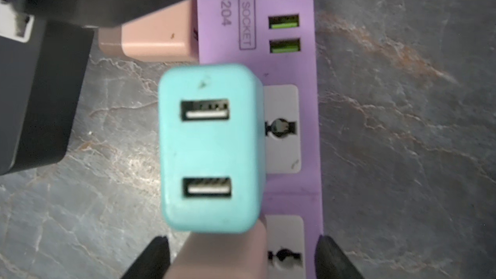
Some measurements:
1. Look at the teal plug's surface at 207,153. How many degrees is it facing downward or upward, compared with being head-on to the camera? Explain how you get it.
Normal (right, down, forward): [-0.06, 0.13, -0.99]
Result: Downward by 10°
